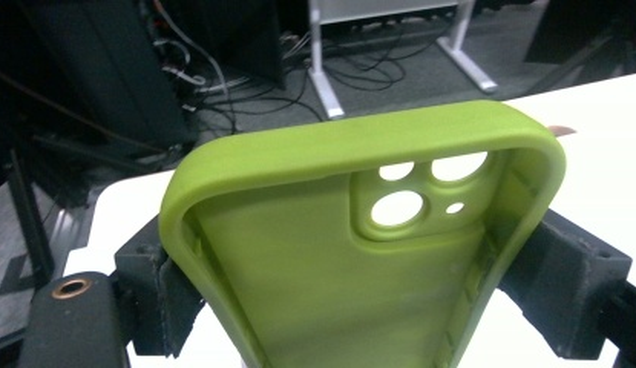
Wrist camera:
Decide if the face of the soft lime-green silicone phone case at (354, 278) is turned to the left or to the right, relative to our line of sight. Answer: right
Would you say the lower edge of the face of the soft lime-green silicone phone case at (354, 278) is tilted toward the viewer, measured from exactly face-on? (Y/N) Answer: N
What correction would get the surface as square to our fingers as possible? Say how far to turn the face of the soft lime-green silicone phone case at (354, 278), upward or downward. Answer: turn it up by 18 deg
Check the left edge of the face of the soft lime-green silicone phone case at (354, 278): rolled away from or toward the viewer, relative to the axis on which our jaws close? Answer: toward
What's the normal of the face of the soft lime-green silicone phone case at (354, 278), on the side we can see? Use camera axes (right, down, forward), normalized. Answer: x=0.14, y=0.58, z=-0.80
